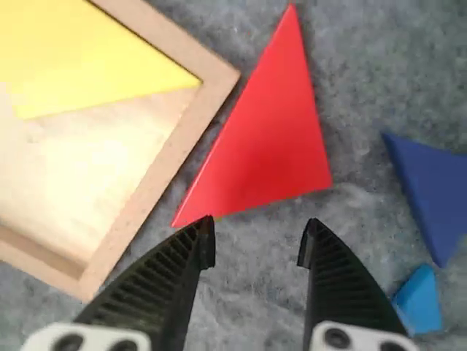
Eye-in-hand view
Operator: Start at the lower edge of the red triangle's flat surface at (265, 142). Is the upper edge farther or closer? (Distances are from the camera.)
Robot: closer
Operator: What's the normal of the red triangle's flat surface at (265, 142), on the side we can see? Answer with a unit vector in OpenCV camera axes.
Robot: (-0.03, 0.27, -0.96)
